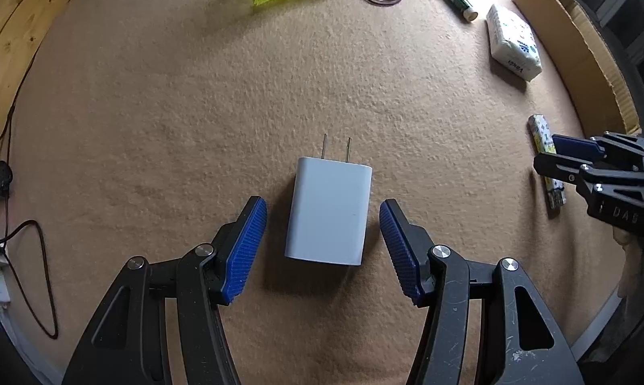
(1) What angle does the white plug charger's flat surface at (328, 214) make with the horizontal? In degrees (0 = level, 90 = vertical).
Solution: 1°.
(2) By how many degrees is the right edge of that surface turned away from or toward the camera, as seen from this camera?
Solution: 6° away.
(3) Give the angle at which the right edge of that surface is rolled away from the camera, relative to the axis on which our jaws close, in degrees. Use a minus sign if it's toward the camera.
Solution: 4
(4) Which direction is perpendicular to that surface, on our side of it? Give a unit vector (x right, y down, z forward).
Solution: x=0.08, y=-0.14, z=-0.99
